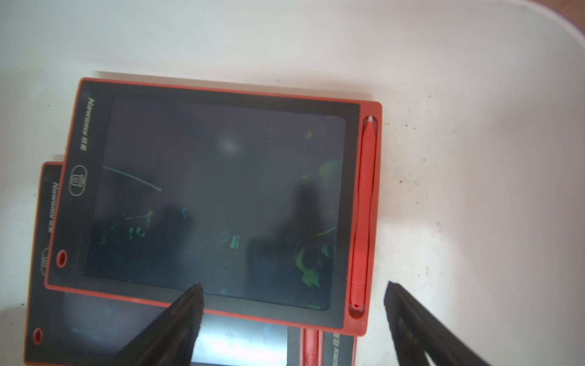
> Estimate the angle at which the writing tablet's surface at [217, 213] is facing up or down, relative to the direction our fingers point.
33° up.
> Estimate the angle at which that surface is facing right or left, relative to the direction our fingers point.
4° left.
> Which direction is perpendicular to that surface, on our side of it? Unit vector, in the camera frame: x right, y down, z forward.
x=-0.06, y=-0.11, z=-0.99
